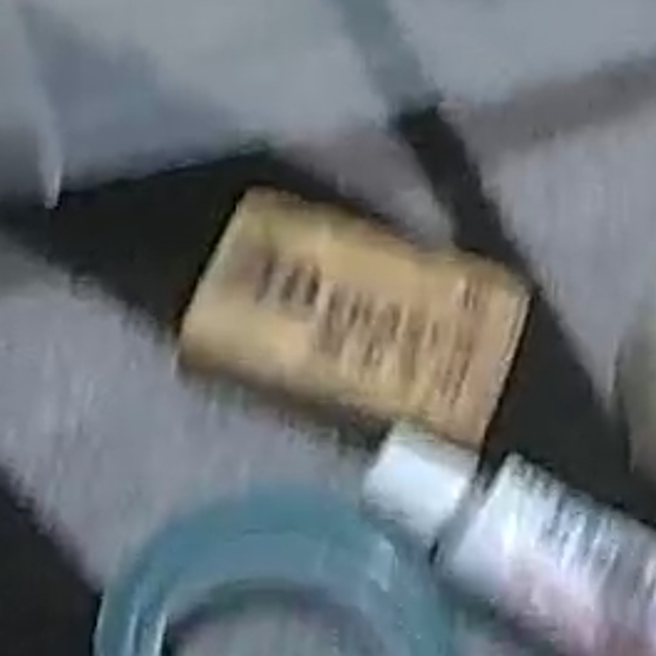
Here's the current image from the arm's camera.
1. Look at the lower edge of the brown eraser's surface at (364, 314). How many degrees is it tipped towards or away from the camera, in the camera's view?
30 degrees towards.
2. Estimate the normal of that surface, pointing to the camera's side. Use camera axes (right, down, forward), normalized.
(0.11, -0.49, -0.86)
